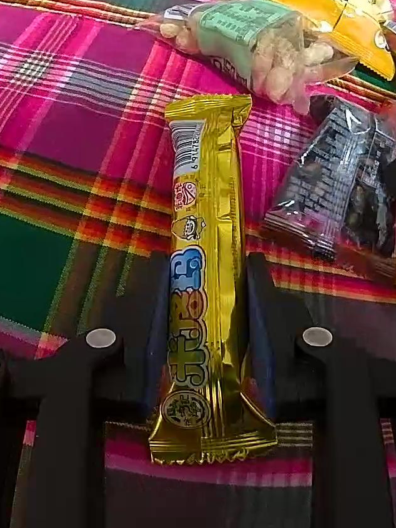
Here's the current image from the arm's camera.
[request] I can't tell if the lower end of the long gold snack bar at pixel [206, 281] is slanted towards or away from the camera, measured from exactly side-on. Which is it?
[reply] Towards the camera.
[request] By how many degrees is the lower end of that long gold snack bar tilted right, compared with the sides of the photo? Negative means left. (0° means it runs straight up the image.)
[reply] 1
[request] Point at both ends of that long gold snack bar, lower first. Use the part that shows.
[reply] [209, 464] and [203, 94]
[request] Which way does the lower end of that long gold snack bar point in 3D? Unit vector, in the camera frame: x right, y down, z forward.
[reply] [0.01, 0.95, -0.31]
